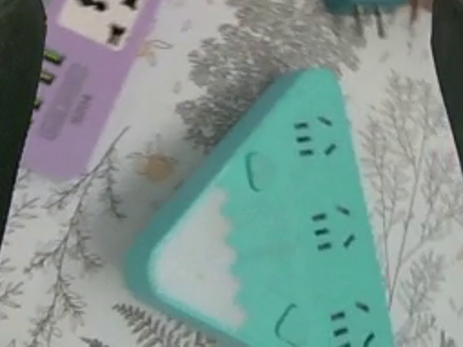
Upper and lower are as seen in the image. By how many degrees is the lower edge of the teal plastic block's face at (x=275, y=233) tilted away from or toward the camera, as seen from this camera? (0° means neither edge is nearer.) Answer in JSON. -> {"direction": "none", "degrees": 0}
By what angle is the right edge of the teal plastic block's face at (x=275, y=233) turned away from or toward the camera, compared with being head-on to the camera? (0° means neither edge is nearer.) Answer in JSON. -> {"direction": "away", "degrees": 31}
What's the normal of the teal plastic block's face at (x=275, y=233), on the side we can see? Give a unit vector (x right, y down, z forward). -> [0.46, -0.06, -0.89]
